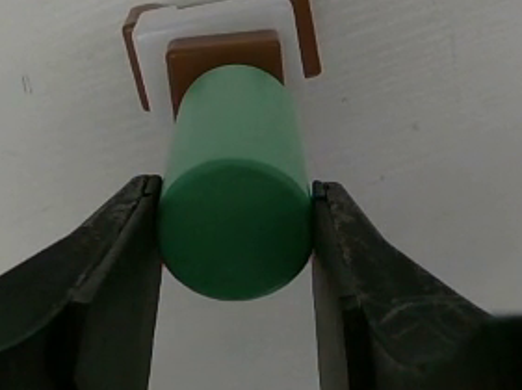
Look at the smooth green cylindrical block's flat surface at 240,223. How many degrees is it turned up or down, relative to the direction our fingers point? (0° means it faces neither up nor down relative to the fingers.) 34 degrees up.
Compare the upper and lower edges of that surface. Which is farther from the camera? Lower.
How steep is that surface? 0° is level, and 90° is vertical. 3 degrees.
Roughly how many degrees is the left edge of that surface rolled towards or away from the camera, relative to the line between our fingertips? 3 degrees towards.
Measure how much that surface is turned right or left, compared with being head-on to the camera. 0 degrees.
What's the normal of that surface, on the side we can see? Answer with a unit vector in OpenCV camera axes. x=0.03, y=0.39, z=-0.92
